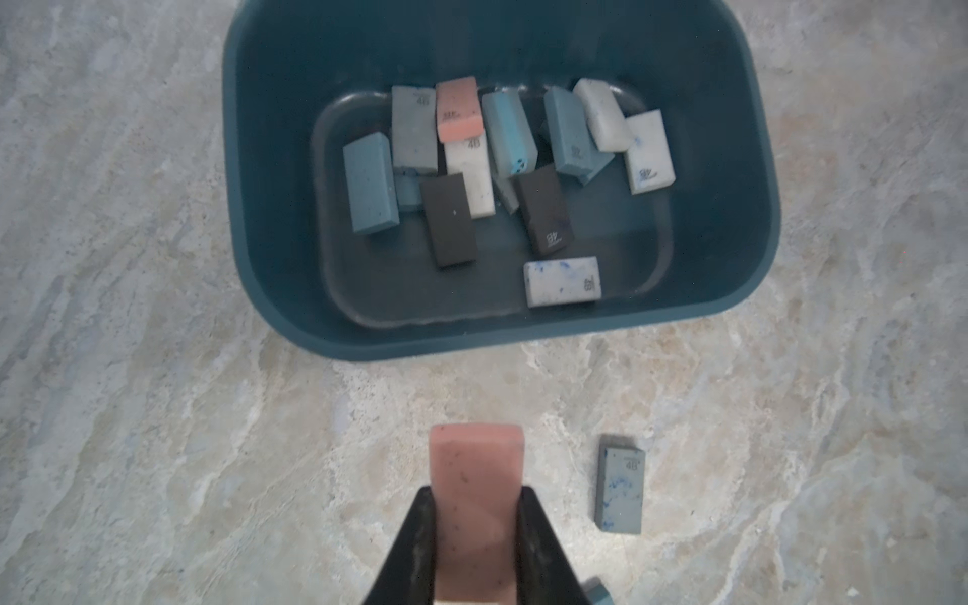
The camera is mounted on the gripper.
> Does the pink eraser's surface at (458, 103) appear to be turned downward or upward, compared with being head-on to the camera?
up
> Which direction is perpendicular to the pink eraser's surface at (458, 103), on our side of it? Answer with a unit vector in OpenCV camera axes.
[-0.08, -0.54, -0.84]
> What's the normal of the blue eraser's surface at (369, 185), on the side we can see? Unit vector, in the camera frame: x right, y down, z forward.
[-0.29, -0.02, -0.96]
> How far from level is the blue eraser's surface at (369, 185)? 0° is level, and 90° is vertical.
26°
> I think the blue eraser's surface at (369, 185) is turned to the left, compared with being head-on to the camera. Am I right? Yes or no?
yes
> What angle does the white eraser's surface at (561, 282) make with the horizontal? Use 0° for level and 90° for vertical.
1°
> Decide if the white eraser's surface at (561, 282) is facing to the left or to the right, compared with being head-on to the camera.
right
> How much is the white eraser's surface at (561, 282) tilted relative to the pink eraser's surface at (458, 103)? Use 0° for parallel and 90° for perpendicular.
30°
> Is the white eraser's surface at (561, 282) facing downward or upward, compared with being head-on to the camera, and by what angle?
up by 9°
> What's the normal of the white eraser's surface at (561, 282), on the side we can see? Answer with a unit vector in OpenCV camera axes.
[0.16, -0.09, -0.98]
